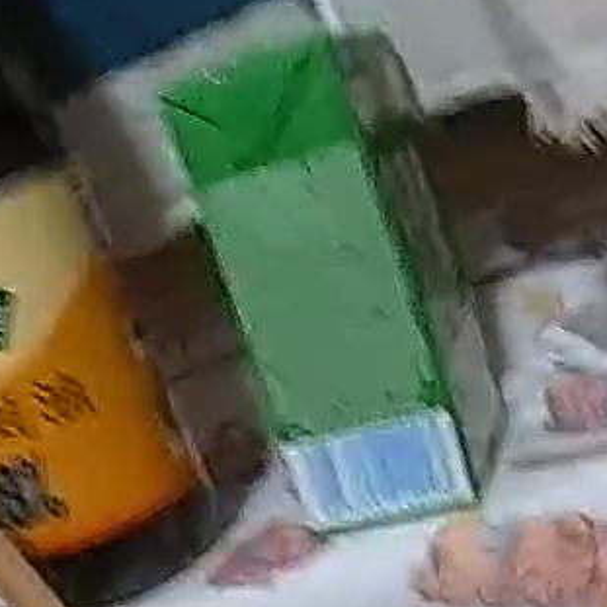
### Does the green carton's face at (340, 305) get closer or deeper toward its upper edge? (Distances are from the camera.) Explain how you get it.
Normal (right, down, forward): [-0.24, 0.24, -0.94]
Result: Closer.

